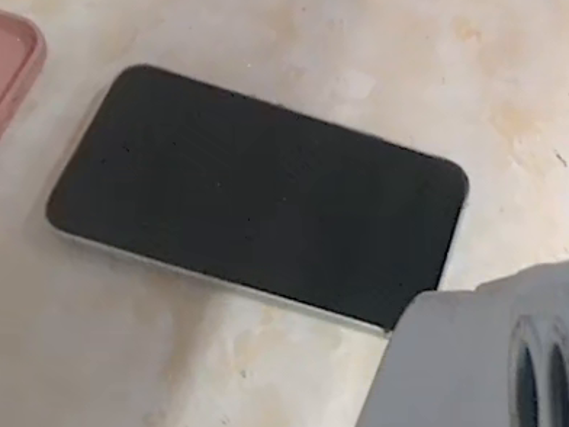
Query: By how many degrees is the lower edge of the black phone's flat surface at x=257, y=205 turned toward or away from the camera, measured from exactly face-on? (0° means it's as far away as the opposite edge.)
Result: 24° toward the camera
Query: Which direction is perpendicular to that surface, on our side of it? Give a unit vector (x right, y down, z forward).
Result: (-0.03, -0.40, -0.92)
